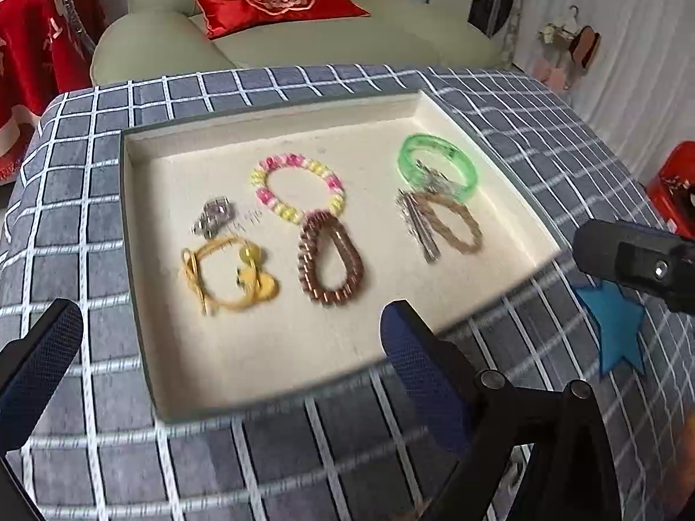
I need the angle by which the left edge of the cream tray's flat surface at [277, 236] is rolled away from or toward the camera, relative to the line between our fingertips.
2 deg away
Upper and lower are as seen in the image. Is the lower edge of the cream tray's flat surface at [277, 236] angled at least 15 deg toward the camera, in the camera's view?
Yes
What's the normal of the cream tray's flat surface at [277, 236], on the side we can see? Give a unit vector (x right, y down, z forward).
(0.23, -0.55, -0.80)
